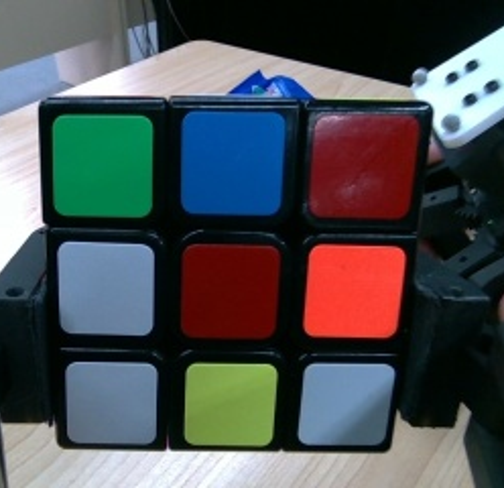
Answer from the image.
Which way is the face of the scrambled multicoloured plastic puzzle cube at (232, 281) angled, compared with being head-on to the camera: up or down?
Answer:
Down
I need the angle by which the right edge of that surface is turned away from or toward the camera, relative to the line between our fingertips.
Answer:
3 degrees toward the camera
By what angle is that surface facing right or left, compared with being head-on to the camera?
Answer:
5 degrees right
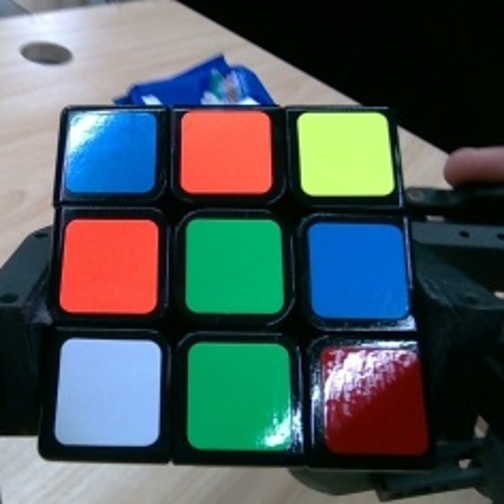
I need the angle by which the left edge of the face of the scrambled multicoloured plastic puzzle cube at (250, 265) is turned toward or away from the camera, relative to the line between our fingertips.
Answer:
3 degrees away from the camera
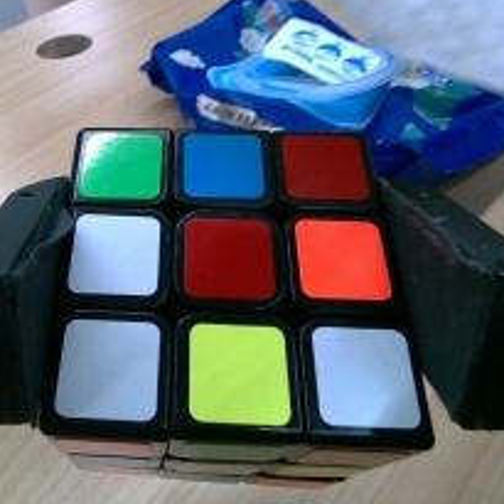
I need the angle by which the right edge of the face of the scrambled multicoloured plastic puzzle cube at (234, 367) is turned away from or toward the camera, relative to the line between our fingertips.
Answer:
1 degree toward the camera
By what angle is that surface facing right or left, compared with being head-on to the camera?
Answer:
5 degrees right
